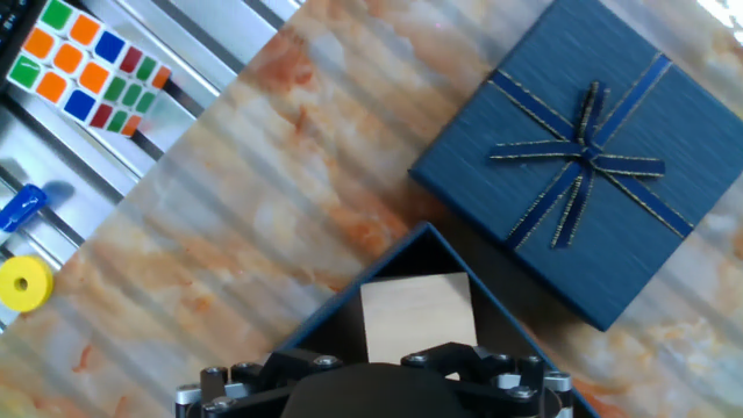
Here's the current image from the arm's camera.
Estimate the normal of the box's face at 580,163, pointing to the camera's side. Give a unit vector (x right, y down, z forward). [-0.03, 0.00, -1.00]
